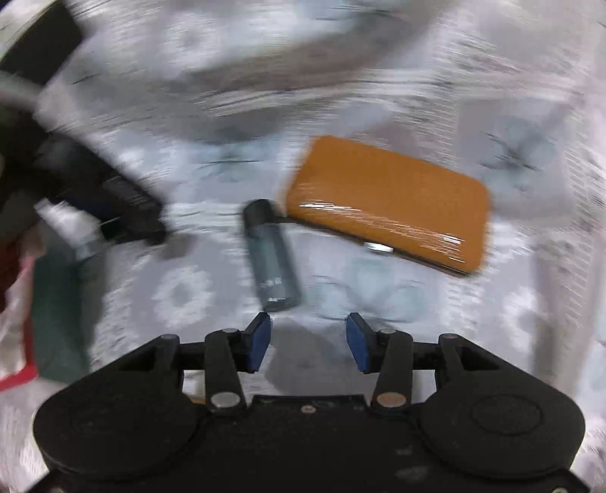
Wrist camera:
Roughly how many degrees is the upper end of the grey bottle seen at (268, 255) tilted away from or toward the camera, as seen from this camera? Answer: Away by 25°.
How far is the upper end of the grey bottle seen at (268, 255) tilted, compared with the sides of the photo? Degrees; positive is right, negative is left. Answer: -14
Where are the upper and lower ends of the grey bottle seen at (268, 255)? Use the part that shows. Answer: (255, 200) and (283, 310)
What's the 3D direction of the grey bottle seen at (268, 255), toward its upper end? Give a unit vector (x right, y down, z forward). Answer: x=-0.27, y=-0.88, z=0.40
